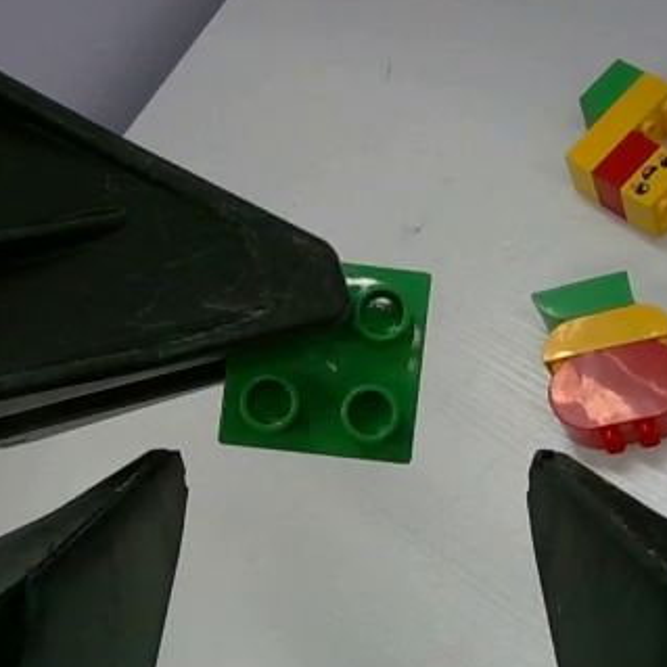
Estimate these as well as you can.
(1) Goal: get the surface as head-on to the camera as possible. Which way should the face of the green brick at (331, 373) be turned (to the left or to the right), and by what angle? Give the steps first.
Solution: Normal (right, down, forward): (0.06, -0.02, -1.00)
Result: turn it to the left by 3 deg
